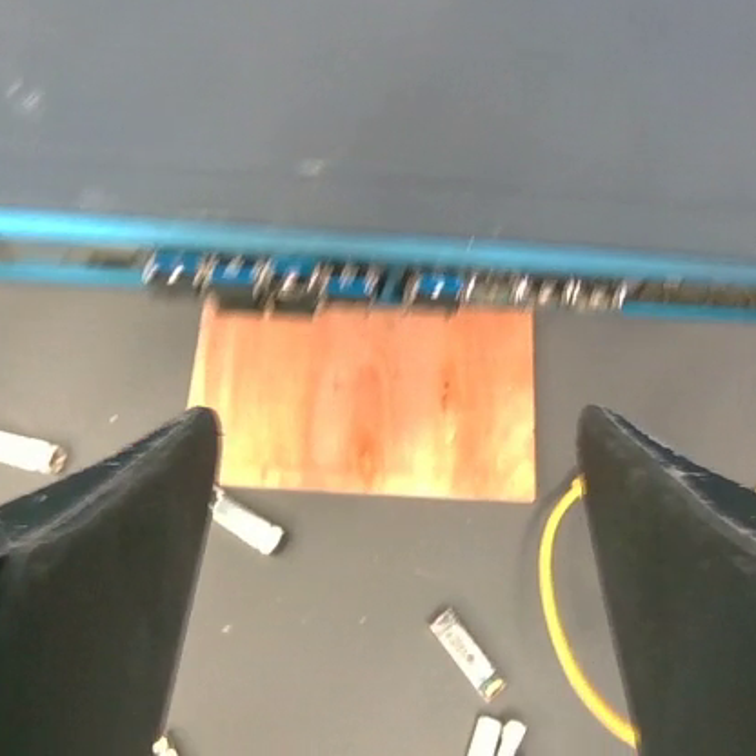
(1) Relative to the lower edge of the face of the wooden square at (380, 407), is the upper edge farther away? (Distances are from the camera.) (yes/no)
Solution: yes
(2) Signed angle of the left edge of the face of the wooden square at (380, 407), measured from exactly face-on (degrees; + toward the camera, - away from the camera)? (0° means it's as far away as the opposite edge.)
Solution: 3
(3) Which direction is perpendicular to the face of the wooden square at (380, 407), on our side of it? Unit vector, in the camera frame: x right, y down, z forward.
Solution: x=0.04, y=-0.28, z=-0.96
